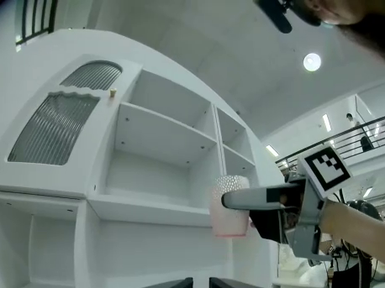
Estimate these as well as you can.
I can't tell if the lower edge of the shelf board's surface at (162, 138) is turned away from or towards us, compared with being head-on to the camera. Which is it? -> Away.
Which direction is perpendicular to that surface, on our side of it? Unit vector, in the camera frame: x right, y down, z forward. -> (0.01, 0.72, -0.69)
